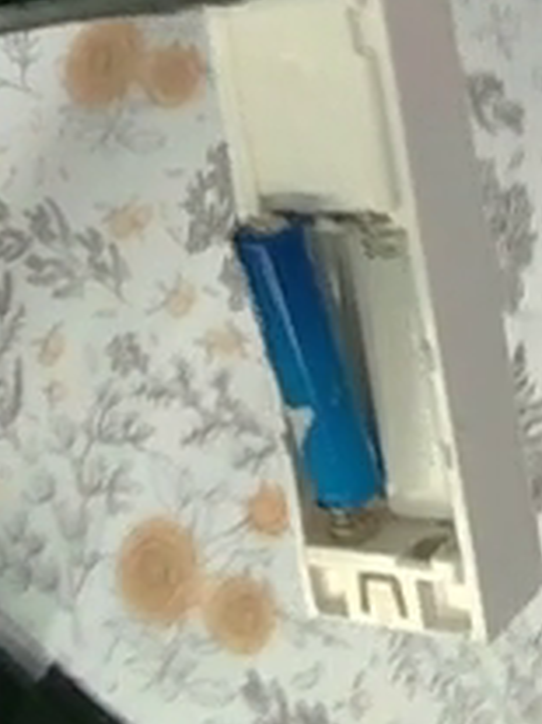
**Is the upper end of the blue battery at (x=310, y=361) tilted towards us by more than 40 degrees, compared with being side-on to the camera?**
No.

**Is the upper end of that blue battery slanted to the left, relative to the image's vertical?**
Yes.

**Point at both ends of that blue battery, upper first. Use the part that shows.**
(x=262, y=214) and (x=359, y=515)

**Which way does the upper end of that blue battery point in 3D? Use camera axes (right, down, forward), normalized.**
x=-0.29, y=-0.90, z=-0.32

